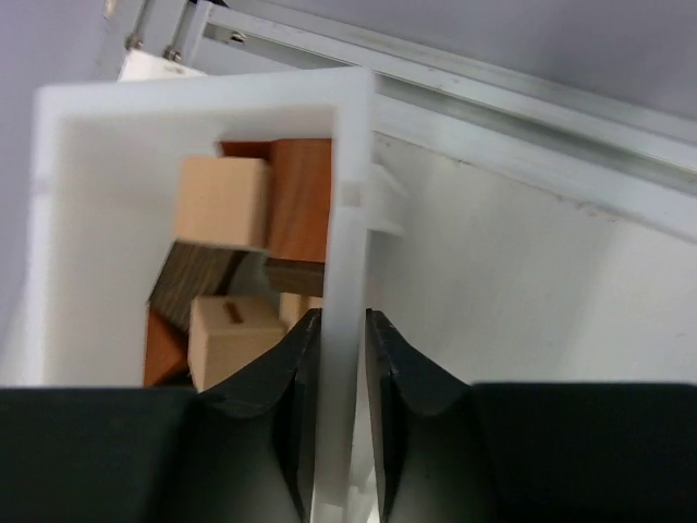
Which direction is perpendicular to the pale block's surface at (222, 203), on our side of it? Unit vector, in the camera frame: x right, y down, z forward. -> x=-0.28, y=-0.06, z=-0.96
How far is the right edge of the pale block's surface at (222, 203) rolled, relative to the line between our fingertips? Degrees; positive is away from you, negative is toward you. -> -16
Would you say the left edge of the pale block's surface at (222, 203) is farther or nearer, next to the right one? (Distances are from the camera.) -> farther
